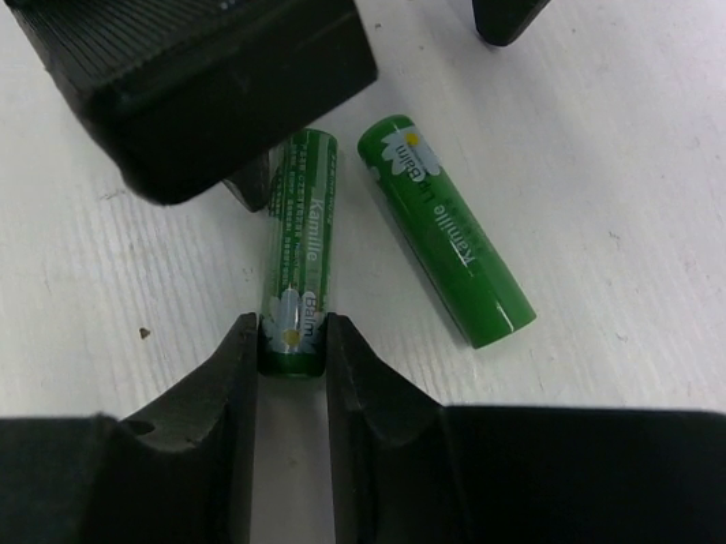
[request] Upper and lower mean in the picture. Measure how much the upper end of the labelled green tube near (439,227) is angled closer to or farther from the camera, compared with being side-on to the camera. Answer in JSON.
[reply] {"direction": "farther", "degrees": 7}
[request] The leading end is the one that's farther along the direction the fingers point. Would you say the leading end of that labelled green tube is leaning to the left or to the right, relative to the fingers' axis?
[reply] Left
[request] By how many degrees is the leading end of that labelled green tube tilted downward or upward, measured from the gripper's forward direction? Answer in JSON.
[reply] {"direction": "up", "degrees": 28}
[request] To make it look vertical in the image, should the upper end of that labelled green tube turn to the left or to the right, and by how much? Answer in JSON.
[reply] {"turn": "right", "degrees": 31}
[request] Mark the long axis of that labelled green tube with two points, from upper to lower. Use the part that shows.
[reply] (377,123) and (503,336)
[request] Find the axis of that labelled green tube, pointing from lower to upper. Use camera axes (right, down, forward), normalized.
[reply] (-0.47, -0.87, 0.11)
